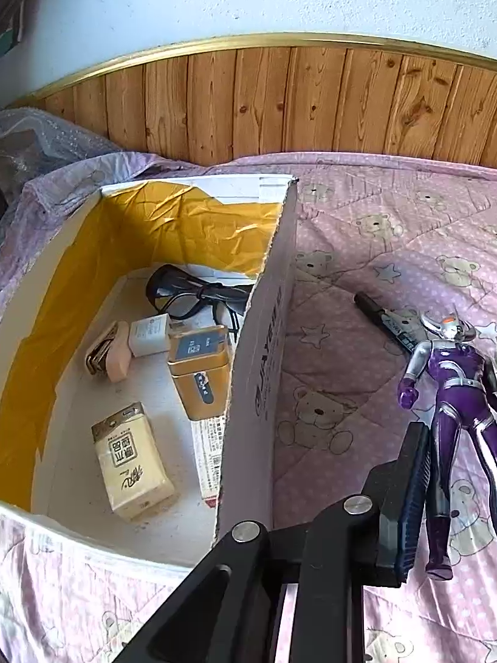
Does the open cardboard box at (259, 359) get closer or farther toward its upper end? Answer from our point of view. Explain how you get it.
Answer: Ends: upper (303, 182); lower (248, 541)
Axis, lower to upper (right, down, forward): x=0.18, y=-0.80, z=0.58
Result: Farther.
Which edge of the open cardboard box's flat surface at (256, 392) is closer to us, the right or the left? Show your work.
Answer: Normal (right, down, forward): x=0.97, y=0.04, z=-0.24
Result: Left.
